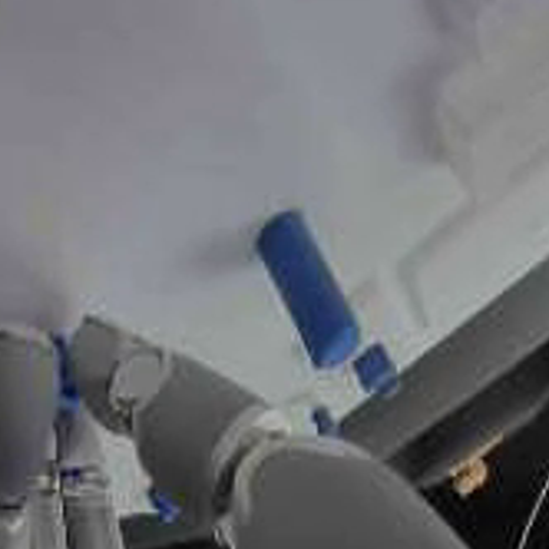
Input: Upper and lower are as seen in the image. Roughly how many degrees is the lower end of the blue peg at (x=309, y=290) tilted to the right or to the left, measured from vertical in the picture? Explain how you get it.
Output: Ends: lower (x=347, y=362); upper (x=269, y=219)
Result: right by 29°
